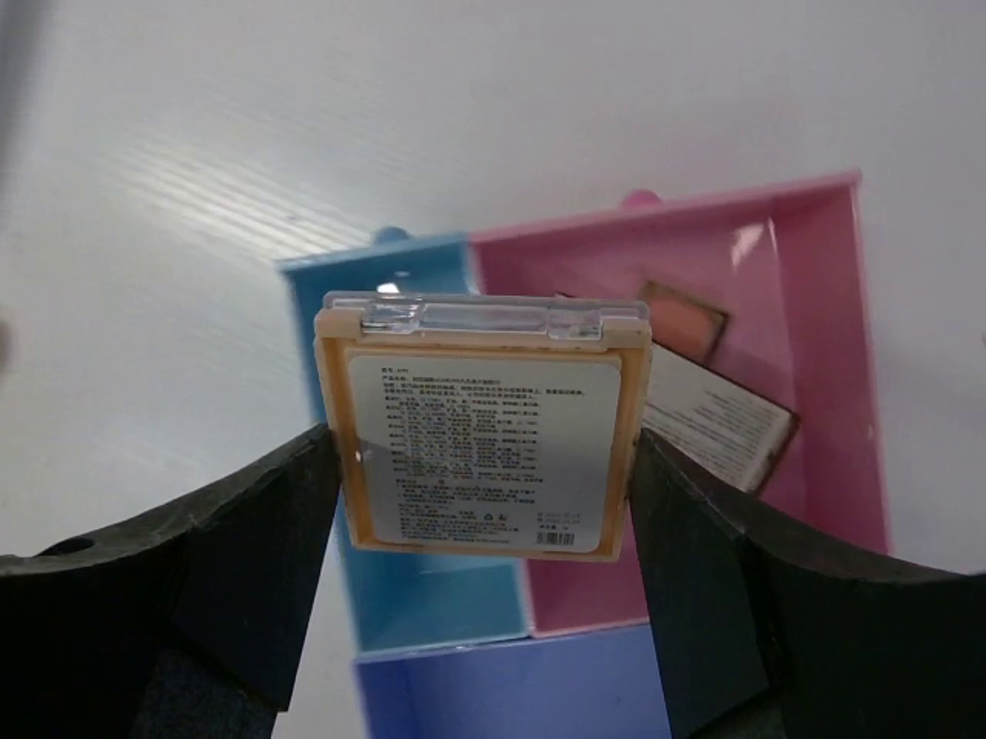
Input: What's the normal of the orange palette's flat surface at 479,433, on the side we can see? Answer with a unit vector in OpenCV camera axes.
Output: [-0.09, 0.50, -0.86]
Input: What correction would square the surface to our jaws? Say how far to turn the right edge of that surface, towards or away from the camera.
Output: Turn it 3° away from the camera.
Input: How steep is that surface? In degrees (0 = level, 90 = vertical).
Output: 24°.
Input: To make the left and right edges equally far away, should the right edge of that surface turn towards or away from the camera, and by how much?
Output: Turn it 7° away from the camera.
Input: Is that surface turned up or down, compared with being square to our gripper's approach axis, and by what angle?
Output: 20° up.
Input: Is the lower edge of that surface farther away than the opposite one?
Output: Yes.
